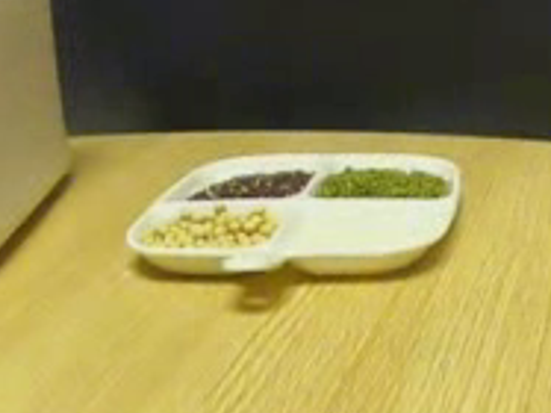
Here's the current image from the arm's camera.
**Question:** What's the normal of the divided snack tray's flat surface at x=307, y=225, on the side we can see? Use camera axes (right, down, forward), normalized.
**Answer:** x=-0.08, y=-0.94, z=-0.32

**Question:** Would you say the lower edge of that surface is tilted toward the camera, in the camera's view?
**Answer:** Yes.

